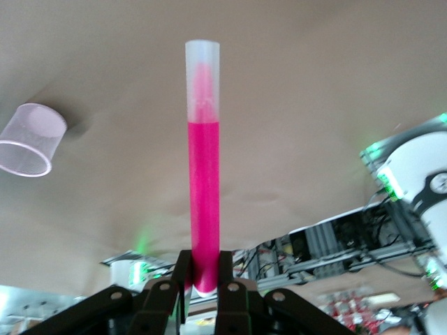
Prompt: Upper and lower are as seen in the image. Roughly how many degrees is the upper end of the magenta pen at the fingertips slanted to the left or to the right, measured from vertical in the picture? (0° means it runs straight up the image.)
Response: 2 degrees left

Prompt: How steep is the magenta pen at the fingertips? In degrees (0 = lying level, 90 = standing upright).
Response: 35 degrees

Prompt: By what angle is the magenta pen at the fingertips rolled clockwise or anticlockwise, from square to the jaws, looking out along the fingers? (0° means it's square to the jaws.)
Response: 0 degrees

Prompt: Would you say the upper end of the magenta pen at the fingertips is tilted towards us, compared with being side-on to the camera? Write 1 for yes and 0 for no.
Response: 1

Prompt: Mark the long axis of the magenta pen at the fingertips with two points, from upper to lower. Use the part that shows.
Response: x=200, y=40 and x=207, y=297

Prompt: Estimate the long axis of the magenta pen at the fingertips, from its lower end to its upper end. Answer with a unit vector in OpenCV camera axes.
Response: (-0.01, -0.96, -0.28)

